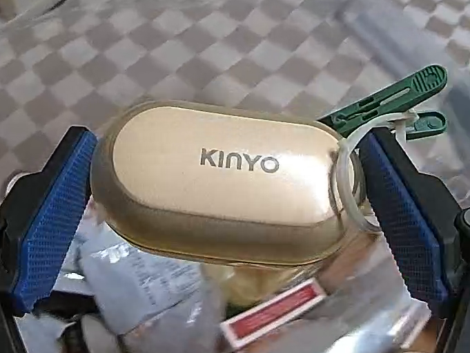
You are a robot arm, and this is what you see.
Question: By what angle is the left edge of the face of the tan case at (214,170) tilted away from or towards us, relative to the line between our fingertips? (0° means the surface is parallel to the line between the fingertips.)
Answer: 4 degrees towards

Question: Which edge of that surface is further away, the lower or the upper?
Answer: Upper

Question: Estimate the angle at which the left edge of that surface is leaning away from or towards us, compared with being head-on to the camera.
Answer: 3 degrees towards

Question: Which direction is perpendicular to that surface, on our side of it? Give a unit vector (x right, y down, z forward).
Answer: (0.09, -0.30, -0.95)

